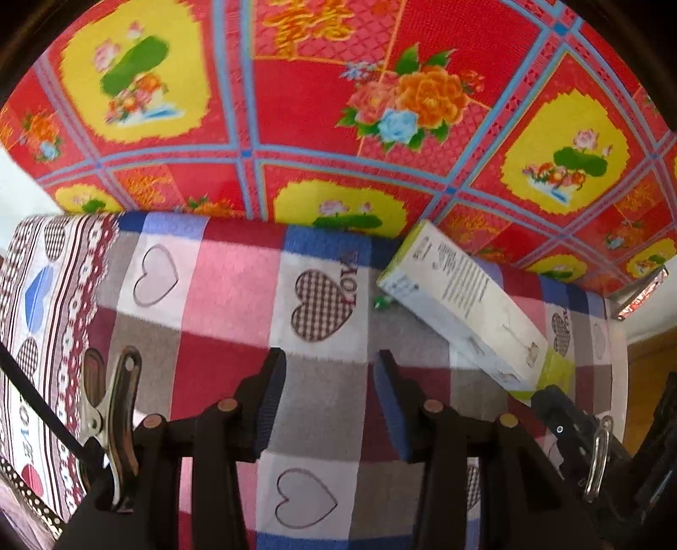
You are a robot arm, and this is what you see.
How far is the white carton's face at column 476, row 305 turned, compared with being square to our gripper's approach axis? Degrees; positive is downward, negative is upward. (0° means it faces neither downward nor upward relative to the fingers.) -30
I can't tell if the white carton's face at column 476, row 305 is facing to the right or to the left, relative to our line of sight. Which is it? to the right
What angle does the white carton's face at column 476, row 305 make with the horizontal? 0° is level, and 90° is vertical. 5°
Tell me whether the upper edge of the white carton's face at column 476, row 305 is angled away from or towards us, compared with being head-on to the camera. away from us
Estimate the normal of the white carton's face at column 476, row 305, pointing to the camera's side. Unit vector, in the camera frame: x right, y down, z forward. [0.18, -0.31, -0.93]
